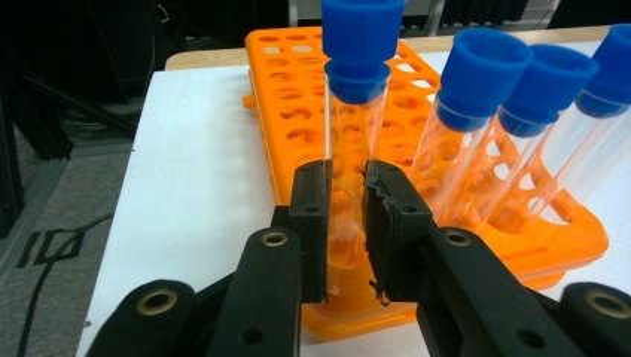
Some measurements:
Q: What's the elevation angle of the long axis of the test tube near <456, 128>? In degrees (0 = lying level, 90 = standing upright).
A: 80°
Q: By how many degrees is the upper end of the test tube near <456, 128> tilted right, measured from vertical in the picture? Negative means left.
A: 24
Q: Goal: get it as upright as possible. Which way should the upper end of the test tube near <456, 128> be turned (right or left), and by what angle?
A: Turn it 2° left
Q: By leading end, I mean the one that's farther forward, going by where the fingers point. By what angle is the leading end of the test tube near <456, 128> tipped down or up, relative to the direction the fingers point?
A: 56° down
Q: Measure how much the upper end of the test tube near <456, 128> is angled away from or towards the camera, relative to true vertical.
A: 10° towards the camera
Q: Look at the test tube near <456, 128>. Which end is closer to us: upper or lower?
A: The upper end
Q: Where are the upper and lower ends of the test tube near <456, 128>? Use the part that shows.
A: <498, 31> and <419, 212>
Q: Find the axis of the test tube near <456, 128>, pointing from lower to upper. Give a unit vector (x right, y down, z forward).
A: [-0.03, -0.61, -0.80]
